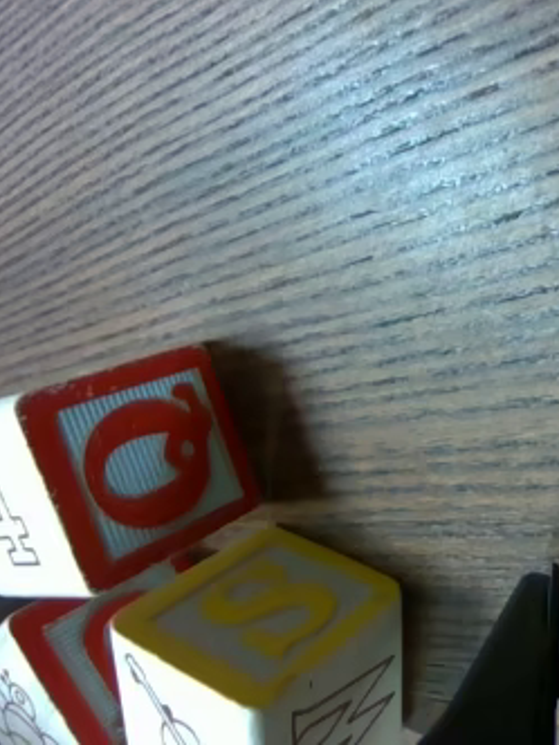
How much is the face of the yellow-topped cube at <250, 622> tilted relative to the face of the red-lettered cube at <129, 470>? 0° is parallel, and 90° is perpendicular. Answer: 62°.
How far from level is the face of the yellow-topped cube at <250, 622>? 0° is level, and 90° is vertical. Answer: 89°.
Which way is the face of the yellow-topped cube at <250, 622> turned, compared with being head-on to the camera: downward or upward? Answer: Up.
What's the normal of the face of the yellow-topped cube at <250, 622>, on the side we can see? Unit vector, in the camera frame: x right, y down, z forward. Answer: (-0.01, -0.90, -0.44)
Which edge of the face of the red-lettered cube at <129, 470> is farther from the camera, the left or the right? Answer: Right.
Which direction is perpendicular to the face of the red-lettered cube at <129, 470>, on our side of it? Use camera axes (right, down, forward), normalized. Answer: (0.59, -0.14, -0.79)
